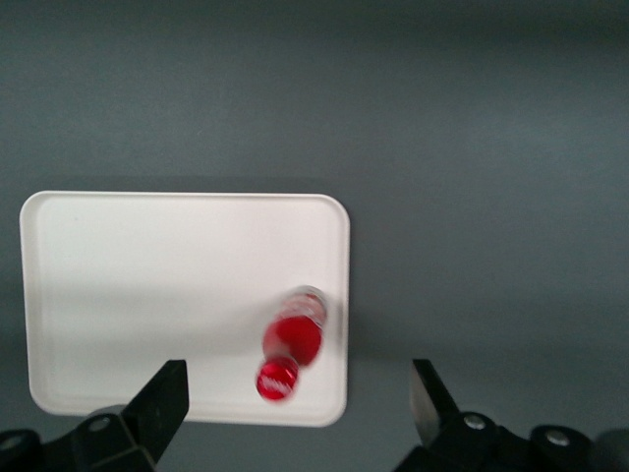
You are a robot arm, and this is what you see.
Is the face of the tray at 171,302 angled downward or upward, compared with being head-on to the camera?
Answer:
downward
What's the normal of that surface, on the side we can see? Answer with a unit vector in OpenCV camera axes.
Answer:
(-0.07, 0.09, -0.99)
